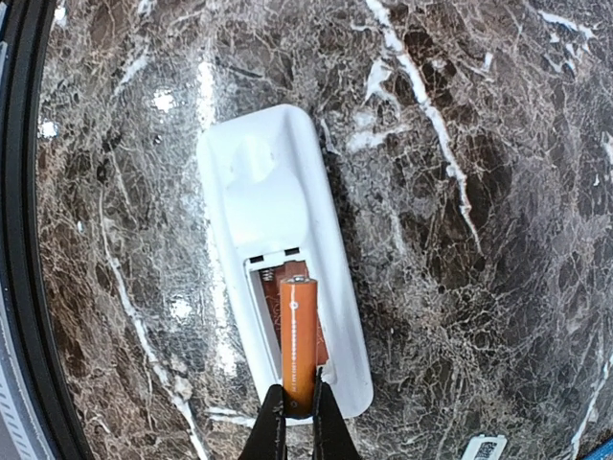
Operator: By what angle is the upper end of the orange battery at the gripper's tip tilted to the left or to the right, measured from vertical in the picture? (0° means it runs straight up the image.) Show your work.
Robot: Ends: upper 299,275; lower 299,417
Result: 0°
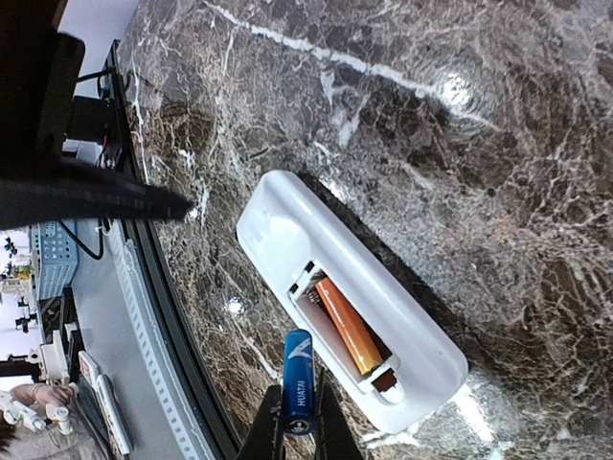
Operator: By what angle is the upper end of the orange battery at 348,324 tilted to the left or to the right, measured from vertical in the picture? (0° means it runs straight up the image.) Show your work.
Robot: Ends: upper 322,279; lower 374,369
Result: 30° to the left
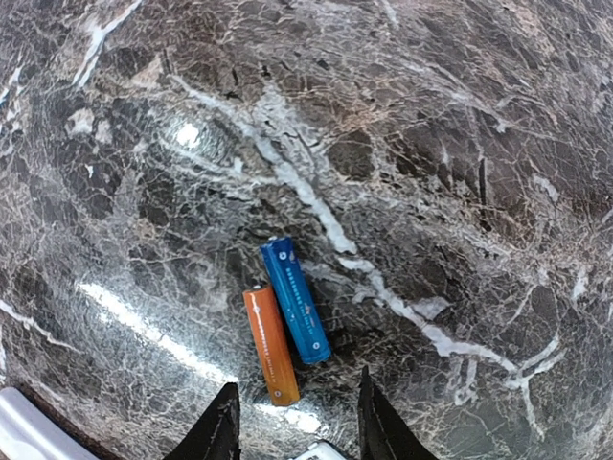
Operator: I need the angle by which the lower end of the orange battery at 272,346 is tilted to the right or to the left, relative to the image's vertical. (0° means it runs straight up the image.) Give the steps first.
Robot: Ends: lower 286,405; upper 258,286
Result: 13° to the right
